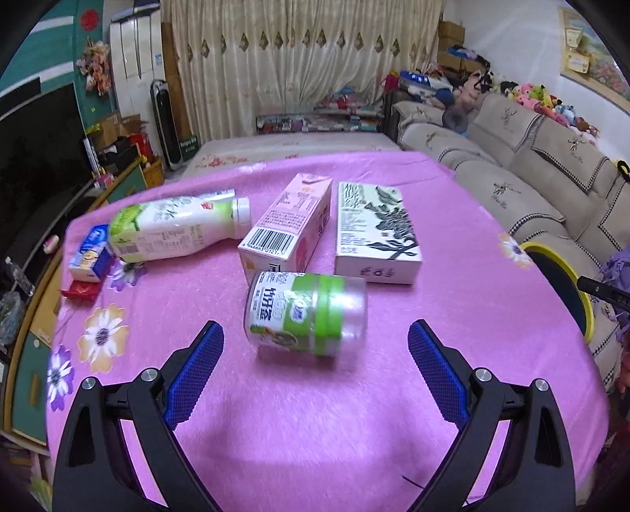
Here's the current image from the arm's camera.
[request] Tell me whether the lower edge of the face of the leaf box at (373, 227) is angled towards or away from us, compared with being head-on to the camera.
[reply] Towards
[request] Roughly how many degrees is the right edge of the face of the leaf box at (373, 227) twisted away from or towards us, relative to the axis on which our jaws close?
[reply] 0 degrees
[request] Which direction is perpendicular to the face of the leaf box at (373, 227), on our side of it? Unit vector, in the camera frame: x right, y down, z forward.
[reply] x=0.02, y=-0.69, z=-0.72
